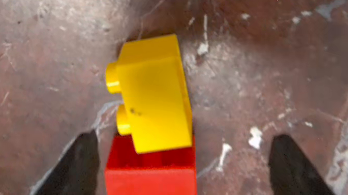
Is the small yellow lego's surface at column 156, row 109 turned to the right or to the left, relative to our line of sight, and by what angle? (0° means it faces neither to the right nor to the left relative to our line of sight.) 7° left.
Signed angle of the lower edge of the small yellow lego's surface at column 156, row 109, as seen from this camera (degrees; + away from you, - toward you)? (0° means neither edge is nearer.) 38
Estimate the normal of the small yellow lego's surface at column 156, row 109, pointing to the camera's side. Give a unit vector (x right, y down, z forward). x=-0.06, y=0.59, z=-0.80
